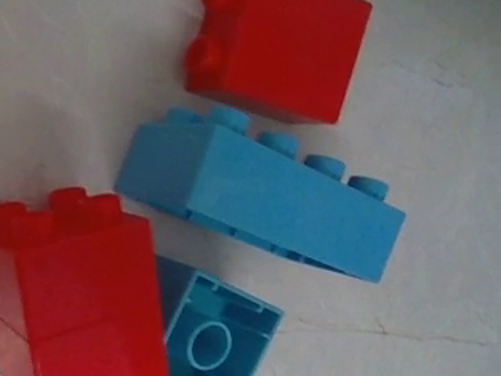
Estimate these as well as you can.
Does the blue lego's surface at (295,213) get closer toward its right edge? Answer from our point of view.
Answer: No.
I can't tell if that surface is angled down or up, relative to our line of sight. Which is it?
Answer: Down.
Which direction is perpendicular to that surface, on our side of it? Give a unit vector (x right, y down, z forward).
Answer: x=0.64, y=0.13, z=-0.75
